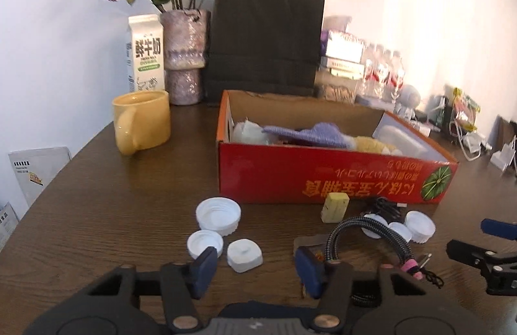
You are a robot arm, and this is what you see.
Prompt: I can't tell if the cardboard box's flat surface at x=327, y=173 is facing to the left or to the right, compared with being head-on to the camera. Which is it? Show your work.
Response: Normal (right, down, forward): x=0.09, y=0.53, z=-0.84
Result: right

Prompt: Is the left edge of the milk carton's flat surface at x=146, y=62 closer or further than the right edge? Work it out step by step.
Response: Normal (right, down, forward): x=0.65, y=0.41, z=-0.64
Result: closer

